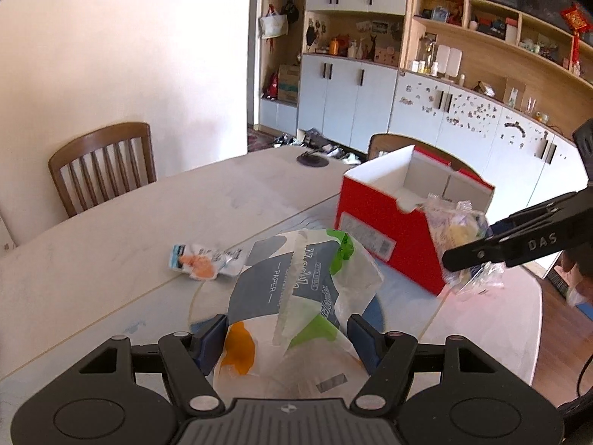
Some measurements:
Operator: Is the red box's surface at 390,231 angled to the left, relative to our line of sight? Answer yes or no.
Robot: Yes.
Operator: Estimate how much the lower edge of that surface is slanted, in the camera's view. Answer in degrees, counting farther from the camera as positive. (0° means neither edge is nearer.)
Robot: 25
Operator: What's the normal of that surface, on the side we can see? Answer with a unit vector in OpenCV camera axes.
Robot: [-0.68, 0.37, -0.63]
